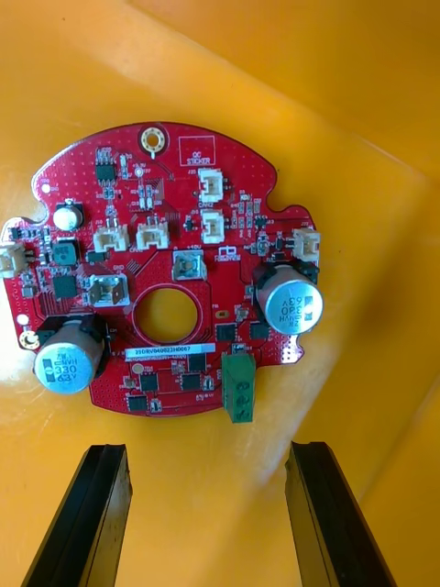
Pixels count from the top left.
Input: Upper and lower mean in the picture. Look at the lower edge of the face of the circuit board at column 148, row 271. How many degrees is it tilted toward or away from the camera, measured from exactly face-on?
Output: Away by 17°
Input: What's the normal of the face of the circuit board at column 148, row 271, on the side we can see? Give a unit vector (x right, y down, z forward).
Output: [0.11, 0.35, -0.93]
